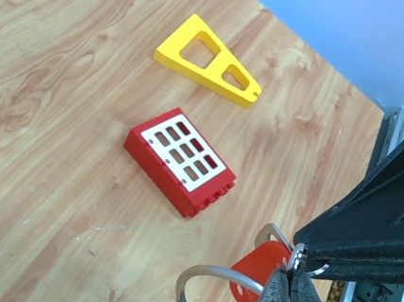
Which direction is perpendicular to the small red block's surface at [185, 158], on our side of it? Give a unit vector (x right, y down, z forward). [0.38, -0.50, -0.78]
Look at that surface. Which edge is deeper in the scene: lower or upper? upper
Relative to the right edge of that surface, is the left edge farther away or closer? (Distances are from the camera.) closer
